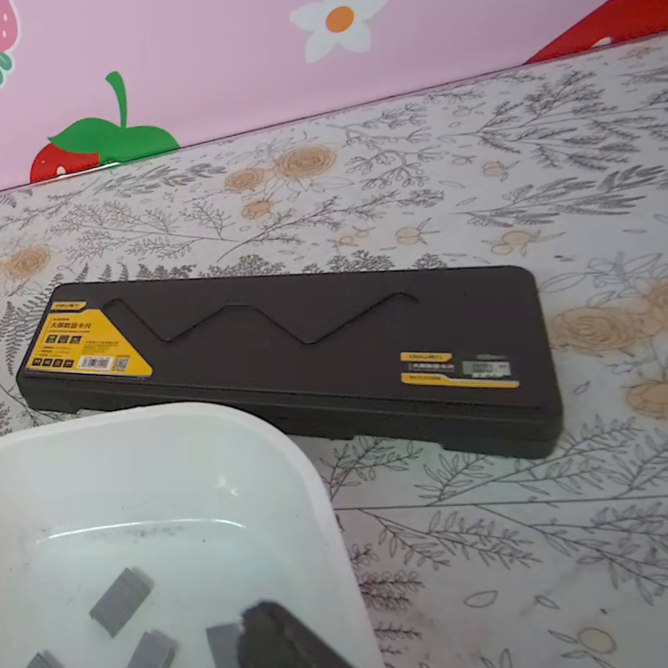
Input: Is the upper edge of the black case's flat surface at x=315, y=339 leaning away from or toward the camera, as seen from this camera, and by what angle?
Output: 45° away
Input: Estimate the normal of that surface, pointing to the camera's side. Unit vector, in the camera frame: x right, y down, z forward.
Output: [-0.06, -0.71, -0.70]
